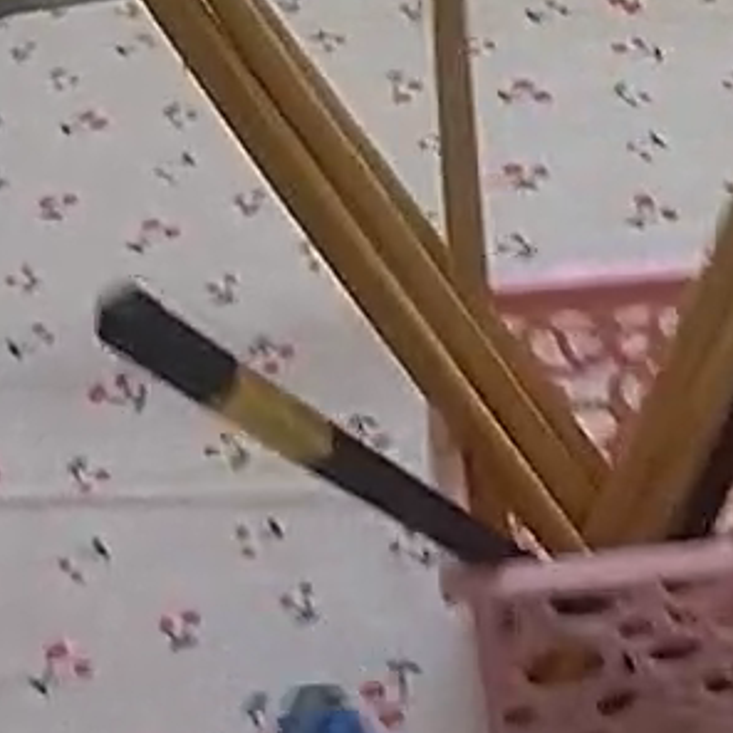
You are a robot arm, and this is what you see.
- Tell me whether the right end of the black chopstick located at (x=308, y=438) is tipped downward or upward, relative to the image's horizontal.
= Down
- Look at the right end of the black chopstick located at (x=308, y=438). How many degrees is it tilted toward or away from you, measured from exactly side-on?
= Away by 43°
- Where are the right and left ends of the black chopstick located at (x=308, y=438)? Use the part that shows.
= (x=520, y=569) and (x=100, y=302)
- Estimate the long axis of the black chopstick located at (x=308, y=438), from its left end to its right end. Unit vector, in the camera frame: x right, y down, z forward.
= [0.61, 0.43, 0.67]
